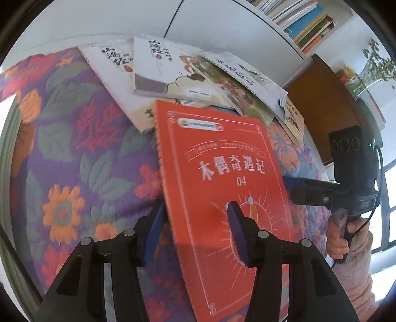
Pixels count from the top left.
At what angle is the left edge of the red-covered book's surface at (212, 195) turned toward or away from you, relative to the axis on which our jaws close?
26 degrees toward.
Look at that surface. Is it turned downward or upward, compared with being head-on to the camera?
Up.
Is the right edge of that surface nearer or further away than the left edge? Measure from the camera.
Further away.
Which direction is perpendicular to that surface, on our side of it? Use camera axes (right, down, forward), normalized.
[0.46, -0.38, -0.81]
